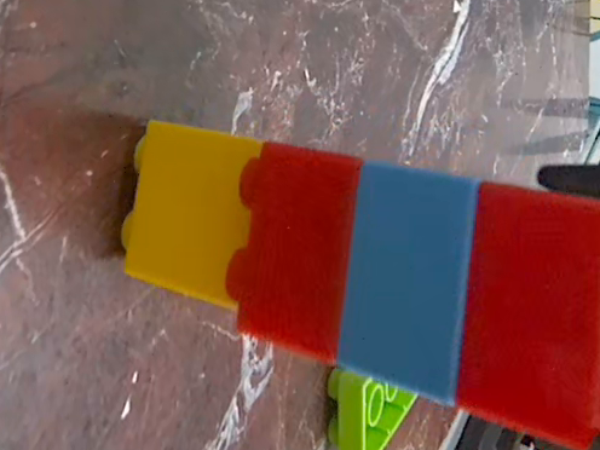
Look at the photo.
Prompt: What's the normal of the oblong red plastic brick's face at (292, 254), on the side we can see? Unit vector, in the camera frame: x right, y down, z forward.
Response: (-0.56, -0.06, -0.82)

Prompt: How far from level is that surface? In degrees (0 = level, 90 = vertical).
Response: 81 degrees

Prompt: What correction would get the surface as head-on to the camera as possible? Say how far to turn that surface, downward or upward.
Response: Turn it 2 degrees down

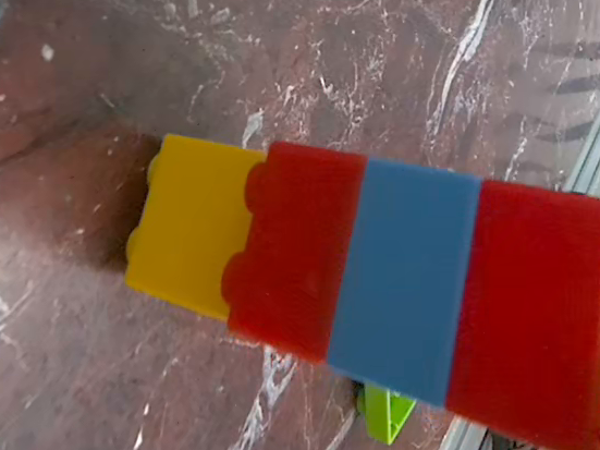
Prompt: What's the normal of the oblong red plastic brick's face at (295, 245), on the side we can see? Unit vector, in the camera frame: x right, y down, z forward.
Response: (-0.52, -0.21, -0.83)

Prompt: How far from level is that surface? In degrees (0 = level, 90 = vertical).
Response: 85 degrees

